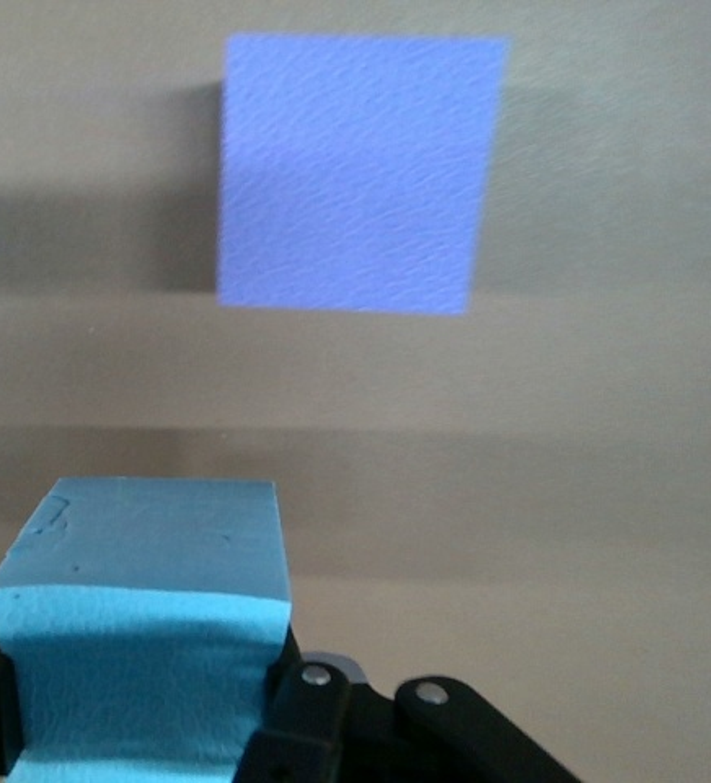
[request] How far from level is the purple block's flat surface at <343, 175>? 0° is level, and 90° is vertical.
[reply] 2 degrees.
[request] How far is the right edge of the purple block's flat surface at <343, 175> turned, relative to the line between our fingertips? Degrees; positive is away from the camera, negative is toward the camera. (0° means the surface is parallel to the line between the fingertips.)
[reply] -7
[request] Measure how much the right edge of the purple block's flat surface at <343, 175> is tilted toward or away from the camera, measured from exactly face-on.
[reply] 6 degrees away.
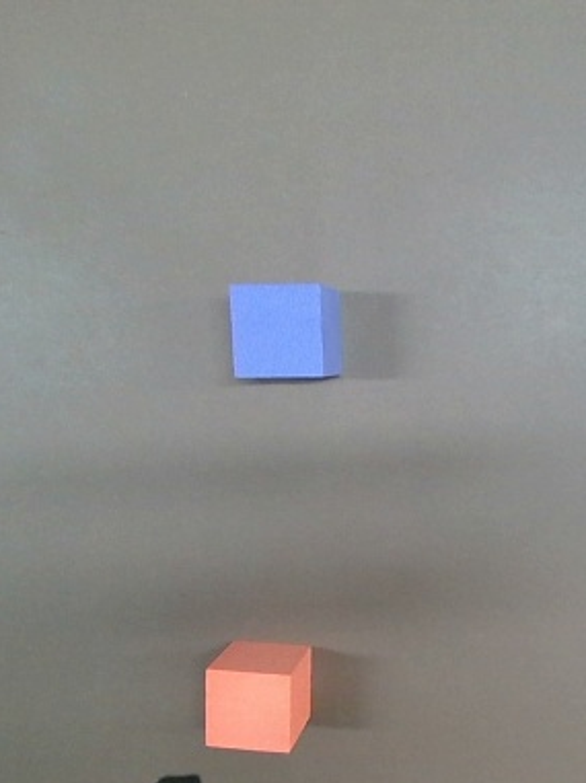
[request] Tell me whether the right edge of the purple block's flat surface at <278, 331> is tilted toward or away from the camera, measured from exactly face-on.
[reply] Toward.
